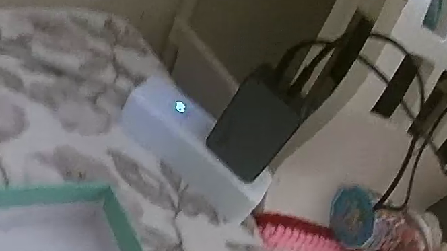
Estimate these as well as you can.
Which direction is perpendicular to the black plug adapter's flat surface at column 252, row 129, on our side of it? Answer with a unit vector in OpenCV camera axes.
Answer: (-0.32, 0.39, -0.87)
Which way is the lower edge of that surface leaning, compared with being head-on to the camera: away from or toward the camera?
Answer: away from the camera
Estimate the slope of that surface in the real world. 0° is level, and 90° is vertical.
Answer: 88 degrees
